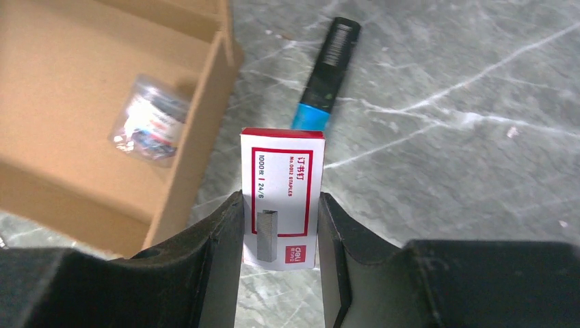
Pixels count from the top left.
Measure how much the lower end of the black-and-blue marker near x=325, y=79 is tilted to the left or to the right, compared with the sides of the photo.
to the left by 21°
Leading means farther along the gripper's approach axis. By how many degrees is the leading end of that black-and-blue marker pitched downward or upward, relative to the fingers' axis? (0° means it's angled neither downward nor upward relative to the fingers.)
upward by 43°
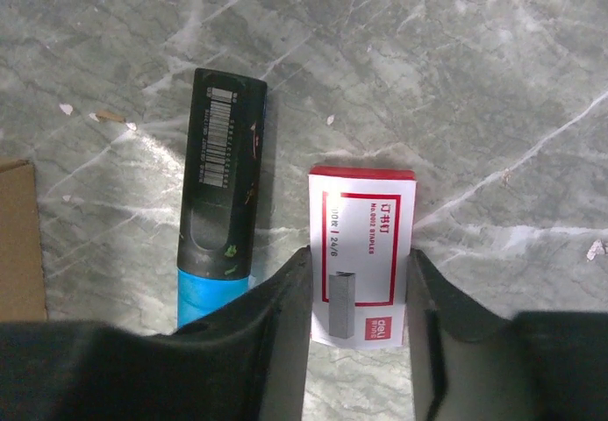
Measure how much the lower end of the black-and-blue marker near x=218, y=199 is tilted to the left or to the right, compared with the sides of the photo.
to the left by 4°
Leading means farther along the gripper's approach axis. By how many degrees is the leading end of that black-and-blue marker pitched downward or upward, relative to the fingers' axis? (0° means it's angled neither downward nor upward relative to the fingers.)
upward by 55°
